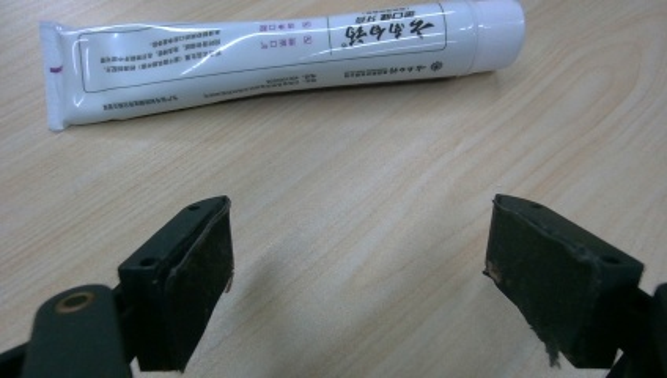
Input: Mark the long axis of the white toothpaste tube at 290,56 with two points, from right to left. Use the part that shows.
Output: 523,32 and 31,83
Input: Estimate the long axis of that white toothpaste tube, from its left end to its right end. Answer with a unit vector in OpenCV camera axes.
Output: [1.00, -0.08, -0.05]
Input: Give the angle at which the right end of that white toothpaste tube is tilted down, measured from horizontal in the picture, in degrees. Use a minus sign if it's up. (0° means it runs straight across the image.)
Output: -6
